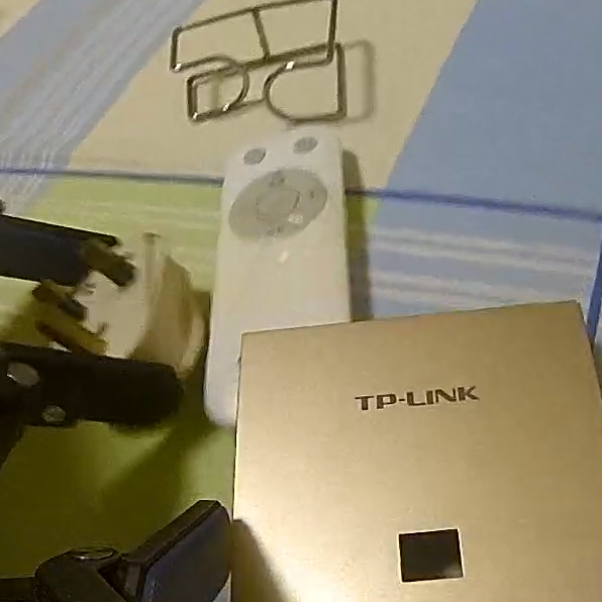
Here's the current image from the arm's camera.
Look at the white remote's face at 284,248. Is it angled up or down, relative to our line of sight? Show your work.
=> Normal (right, down, forward): (-0.29, -0.60, -0.75)
Result: up
